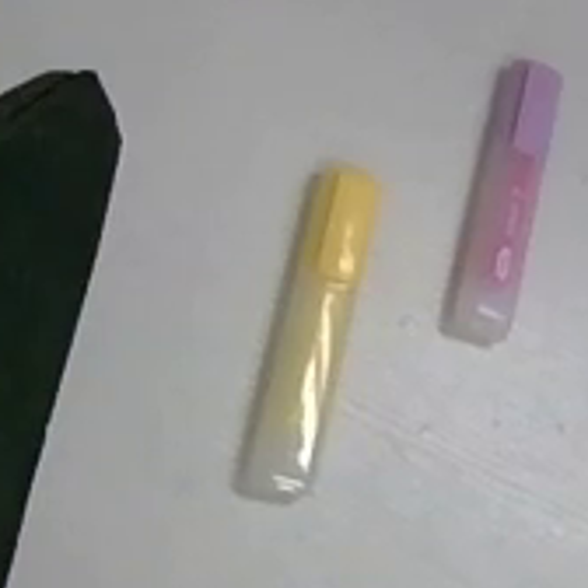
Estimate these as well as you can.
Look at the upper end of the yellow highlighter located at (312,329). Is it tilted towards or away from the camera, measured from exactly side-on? Away from the camera.
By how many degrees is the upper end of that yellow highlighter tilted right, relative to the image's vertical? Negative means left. 14
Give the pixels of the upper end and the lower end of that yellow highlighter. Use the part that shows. (353,168) and (268,501)
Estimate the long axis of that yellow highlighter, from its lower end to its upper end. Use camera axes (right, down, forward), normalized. [0.23, -0.95, 0.21]
